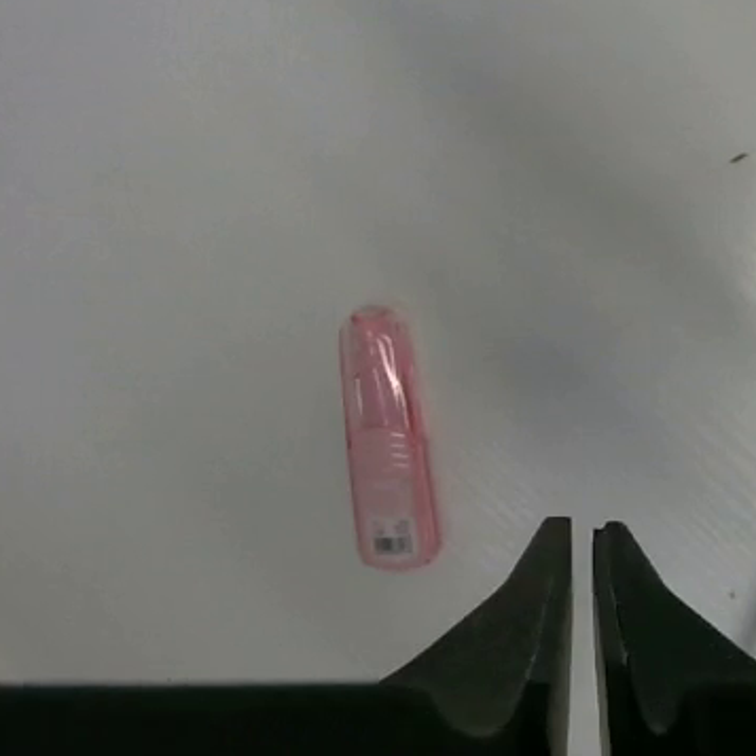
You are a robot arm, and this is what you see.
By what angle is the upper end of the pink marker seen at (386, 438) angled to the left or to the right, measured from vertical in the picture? To the left by 7°.
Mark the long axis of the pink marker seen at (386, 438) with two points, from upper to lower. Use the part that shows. (370, 307) and (403, 569)
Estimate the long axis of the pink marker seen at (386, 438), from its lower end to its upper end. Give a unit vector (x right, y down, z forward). x=-0.11, y=-0.99, z=-0.02
